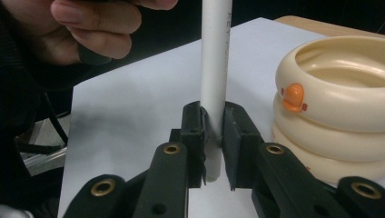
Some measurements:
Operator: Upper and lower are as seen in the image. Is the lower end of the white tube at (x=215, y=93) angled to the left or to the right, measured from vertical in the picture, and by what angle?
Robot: Left by 1 degree.
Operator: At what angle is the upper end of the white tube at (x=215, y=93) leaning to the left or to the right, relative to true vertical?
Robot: Right by 10 degrees.
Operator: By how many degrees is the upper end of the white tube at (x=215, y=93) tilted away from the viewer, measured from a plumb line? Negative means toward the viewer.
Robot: 18
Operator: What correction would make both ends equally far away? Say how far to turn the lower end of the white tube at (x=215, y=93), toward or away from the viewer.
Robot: Turn it toward the viewer by 22 degrees.
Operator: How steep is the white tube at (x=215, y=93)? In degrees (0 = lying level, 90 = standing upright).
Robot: 70 degrees.
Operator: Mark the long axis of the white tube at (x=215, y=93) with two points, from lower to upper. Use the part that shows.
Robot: (x=213, y=181) and (x=215, y=0)
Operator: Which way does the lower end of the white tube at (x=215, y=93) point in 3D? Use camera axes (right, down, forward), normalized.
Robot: x=0.03, y=0.93, z=0.38
